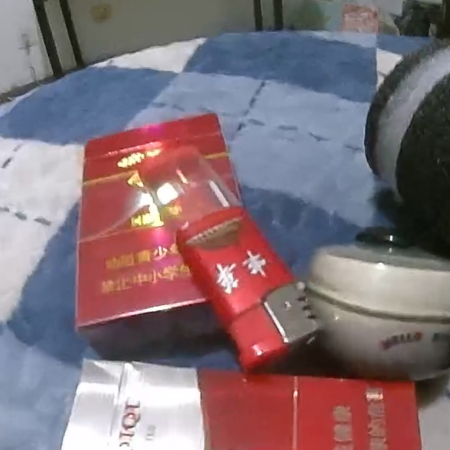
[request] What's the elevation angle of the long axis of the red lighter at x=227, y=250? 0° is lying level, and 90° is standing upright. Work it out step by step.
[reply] Ends: upper x=163, y=149; lower x=289, y=353
Axis, lower to upper (right, down, forward): x=-0.41, y=-0.65, z=0.64
Up: x=-0.09, y=-0.70, z=-0.71
Result: 2 deg.
